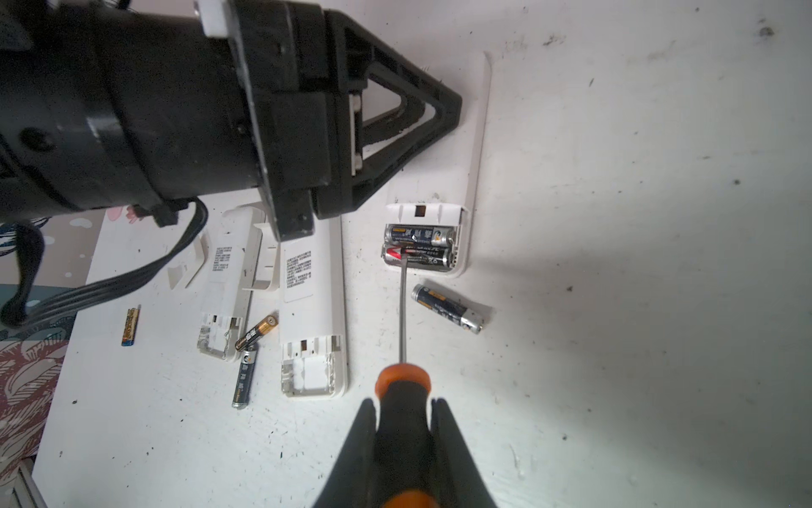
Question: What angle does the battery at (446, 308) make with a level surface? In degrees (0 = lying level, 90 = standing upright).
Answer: 1 degree

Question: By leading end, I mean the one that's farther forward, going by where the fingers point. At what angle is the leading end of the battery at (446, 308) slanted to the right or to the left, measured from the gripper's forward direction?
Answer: 52 degrees to the left

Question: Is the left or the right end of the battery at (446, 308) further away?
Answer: the left end

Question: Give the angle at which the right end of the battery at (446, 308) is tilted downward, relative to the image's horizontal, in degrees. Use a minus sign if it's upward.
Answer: 28

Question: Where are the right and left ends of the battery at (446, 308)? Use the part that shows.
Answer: (482, 327) and (413, 290)

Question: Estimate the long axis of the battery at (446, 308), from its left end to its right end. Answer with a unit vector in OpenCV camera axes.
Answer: (0.79, 0.34, -0.51)

